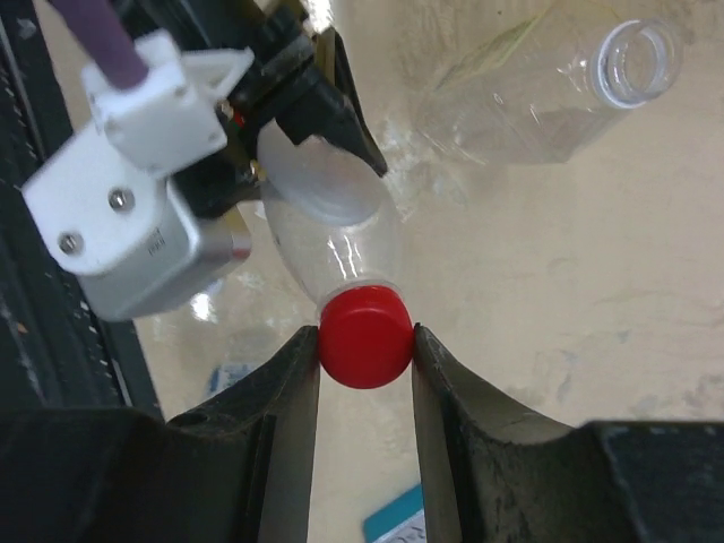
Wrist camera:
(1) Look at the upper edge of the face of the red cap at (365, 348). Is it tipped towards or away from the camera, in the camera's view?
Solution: Towards
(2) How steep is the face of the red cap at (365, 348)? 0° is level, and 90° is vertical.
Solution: 9°
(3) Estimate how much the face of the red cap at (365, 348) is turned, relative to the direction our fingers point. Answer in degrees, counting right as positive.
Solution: 5
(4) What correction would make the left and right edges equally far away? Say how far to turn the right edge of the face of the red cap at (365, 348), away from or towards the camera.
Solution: Turn it towards the camera by 4°
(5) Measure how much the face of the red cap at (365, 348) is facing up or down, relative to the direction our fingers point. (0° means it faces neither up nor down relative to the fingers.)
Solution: Up by 30°
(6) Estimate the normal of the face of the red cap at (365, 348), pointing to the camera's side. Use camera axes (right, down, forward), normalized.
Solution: [0.06, 0.33, -0.94]
